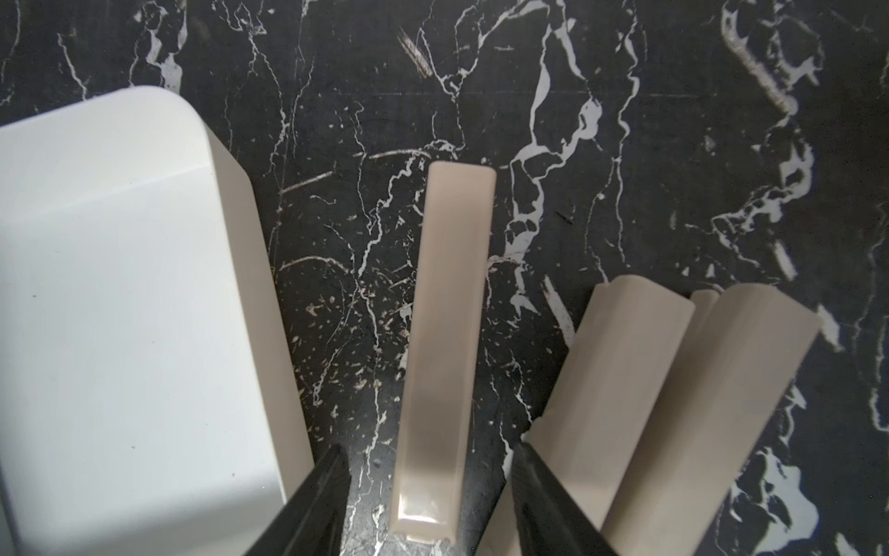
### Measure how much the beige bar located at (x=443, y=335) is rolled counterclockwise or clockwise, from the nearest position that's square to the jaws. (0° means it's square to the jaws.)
9 degrees clockwise

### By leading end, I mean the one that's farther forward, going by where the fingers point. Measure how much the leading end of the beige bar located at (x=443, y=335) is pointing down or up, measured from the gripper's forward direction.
61 degrees up

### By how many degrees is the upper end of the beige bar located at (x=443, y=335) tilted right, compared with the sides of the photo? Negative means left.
7

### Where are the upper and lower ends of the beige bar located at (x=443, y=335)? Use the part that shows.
(x=465, y=163) and (x=417, y=540)

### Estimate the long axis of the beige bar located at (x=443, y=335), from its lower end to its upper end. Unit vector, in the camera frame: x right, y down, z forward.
[0.14, -0.99, 0.05]

